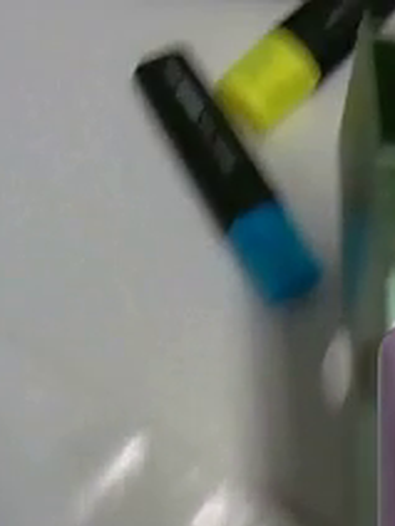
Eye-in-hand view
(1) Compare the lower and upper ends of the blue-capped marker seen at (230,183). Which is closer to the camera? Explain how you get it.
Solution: Ends: upper (151,56); lower (301,296)
Axis, lower to upper (right, down, forward): [-0.48, -0.79, 0.37]
Result: lower
